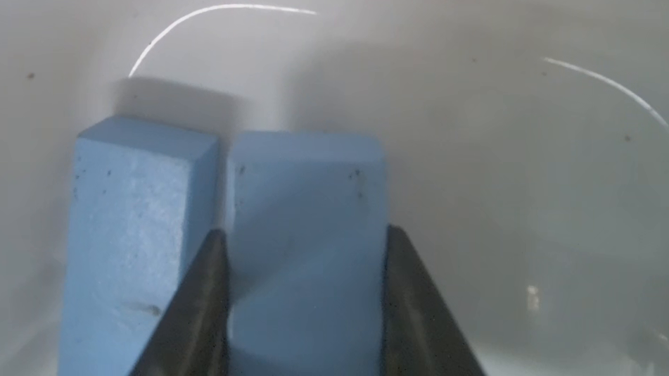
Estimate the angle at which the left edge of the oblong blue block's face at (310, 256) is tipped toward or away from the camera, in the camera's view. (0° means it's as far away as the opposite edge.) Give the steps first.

Normal (right, down, forward): [0.00, 0.27, -0.96]
Result: 3 deg away

